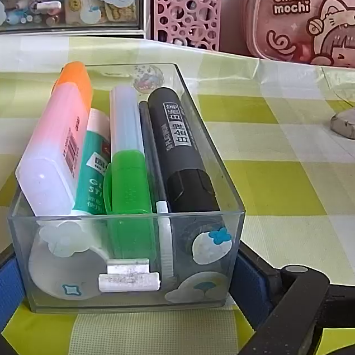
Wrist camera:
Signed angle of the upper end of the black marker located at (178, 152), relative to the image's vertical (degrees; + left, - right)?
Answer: 15
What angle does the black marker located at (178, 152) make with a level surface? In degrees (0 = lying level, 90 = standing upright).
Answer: 4 deg
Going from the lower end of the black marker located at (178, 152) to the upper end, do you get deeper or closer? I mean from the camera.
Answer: deeper
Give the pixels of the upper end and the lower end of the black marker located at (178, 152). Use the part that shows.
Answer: (160, 87) and (195, 218)
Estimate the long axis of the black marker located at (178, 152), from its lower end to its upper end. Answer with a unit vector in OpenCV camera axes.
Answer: x=-0.14, y=-0.59, z=0.80
